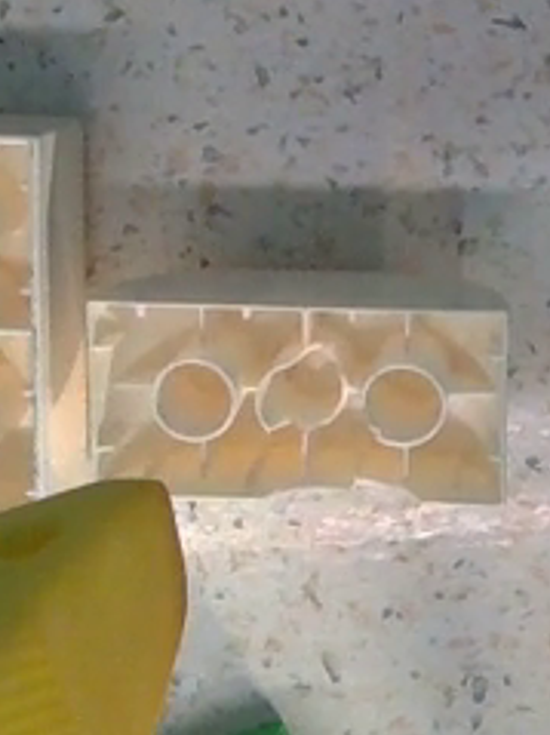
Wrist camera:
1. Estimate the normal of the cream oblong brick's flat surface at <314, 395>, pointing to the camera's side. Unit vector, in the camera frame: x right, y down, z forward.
(-0.22, 0.34, -0.91)
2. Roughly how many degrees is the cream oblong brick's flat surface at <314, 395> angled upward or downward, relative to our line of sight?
22 degrees downward
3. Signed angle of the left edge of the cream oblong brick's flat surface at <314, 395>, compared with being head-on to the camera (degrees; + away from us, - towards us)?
12
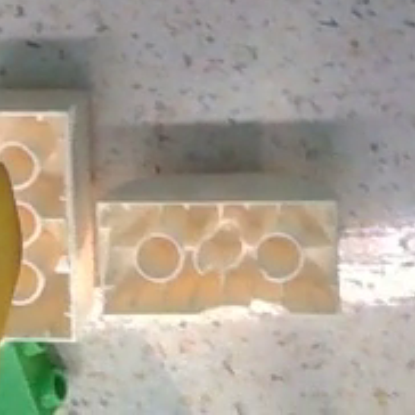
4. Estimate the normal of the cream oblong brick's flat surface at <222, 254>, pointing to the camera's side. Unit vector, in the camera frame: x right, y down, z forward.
(-0.18, 0.35, -0.92)
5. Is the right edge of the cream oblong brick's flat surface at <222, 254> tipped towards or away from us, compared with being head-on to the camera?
Towards us
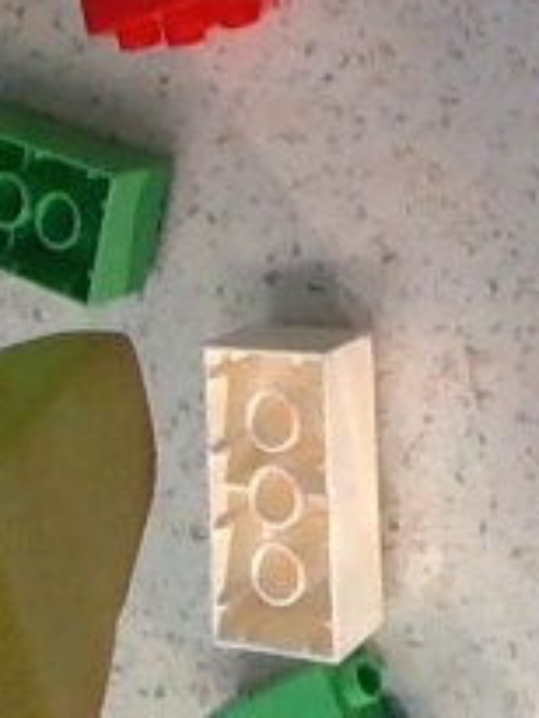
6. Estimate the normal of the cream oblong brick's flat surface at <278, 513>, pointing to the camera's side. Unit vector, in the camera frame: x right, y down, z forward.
(-0.54, 0.23, -0.81)
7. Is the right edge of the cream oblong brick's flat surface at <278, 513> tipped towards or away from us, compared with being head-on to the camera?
Towards us
